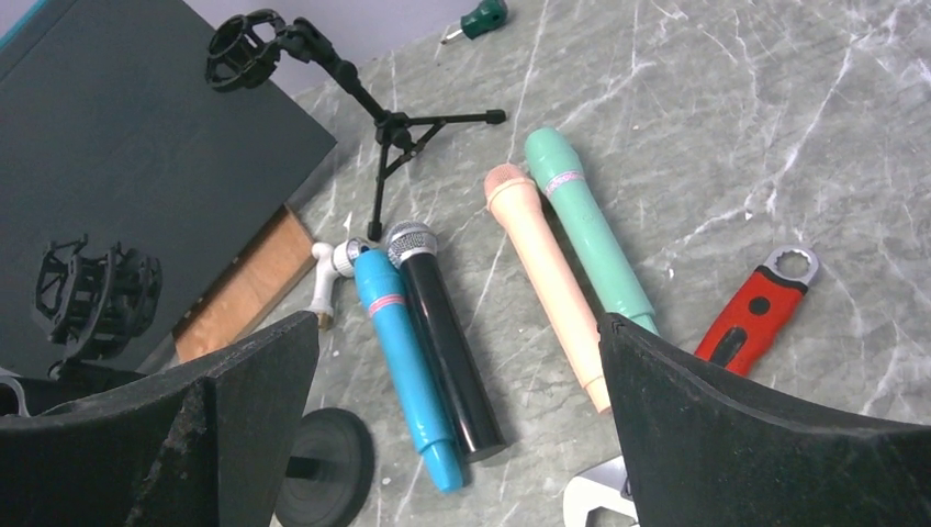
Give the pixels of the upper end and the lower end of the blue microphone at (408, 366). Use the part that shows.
(366, 251) and (453, 491)
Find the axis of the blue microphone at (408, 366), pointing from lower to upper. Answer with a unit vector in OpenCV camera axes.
[-0.38, -0.76, 0.52]
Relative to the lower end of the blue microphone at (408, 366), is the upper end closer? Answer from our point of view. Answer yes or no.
no
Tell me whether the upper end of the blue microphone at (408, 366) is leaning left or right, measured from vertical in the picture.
left
